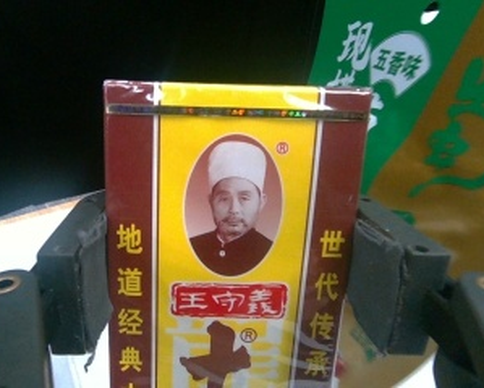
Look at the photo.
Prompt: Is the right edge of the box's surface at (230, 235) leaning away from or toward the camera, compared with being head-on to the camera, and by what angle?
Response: 6° away

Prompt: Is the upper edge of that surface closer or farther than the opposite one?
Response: Closer

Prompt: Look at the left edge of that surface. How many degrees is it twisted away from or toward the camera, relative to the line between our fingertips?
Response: 1° away

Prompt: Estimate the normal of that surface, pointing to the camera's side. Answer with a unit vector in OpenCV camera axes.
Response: x=0.13, y=0.19, z=-0.97

